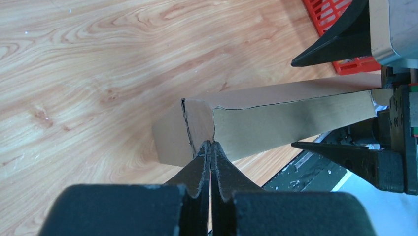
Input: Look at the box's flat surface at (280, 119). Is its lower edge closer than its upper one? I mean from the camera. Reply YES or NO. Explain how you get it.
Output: Normal (right, down, forward): [0.44, 0.09, -0.90]
Result: NO
